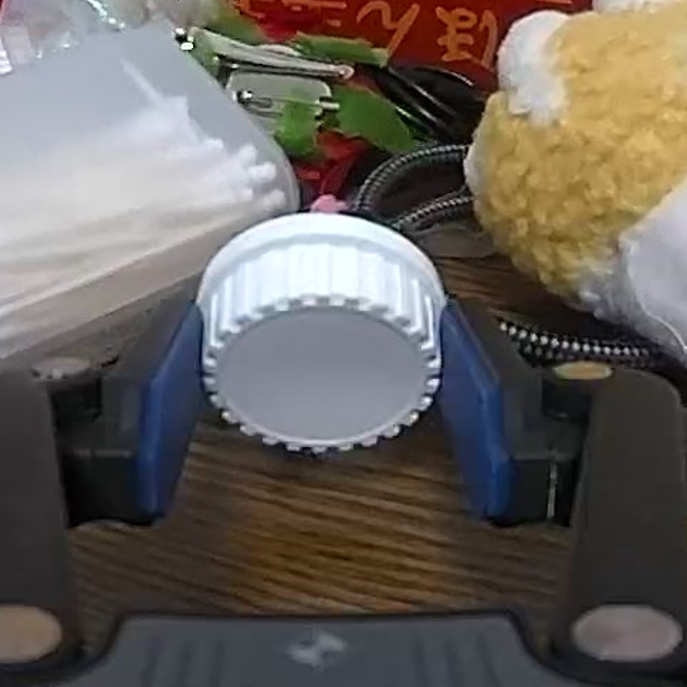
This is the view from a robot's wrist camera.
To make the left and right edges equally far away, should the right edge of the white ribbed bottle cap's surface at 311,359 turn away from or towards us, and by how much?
turn it 1 deg towards us
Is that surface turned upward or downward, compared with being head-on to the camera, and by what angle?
37 deg downward
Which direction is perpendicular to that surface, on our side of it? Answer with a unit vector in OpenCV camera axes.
(0.04, 0.59, -0.81)
